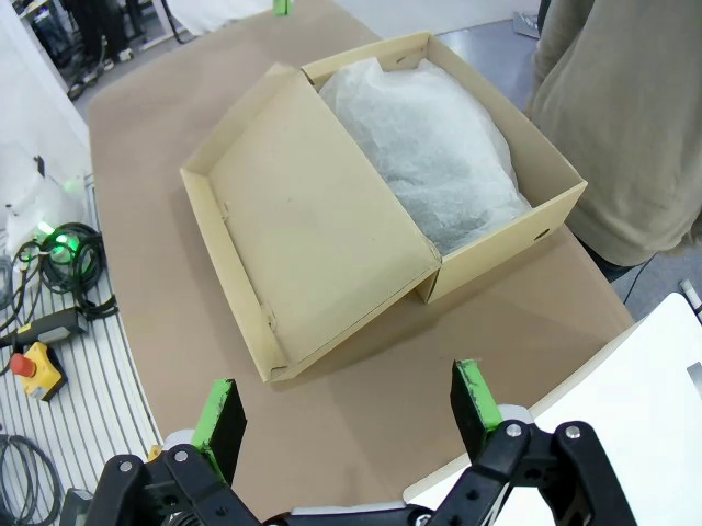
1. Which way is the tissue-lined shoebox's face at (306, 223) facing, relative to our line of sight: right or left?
left
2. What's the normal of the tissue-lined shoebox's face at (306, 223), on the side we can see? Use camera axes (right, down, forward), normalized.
[-0.58, -0.05, -0.82]
